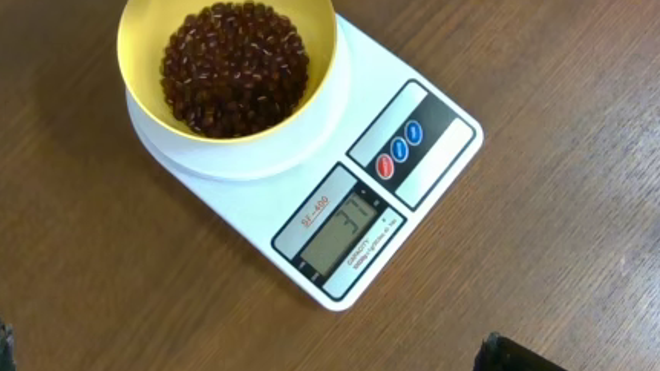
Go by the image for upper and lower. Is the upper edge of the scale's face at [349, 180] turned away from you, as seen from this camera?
yes
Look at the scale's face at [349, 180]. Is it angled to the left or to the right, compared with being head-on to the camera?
right
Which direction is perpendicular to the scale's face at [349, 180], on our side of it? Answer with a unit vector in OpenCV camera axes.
x=0.16, y=-0.15, z=-0.98
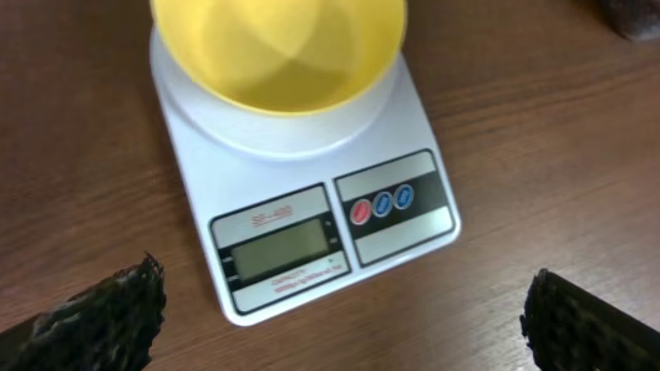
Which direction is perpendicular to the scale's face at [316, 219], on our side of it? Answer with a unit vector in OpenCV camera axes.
x=0.22, y=-0.04, z=-0.98
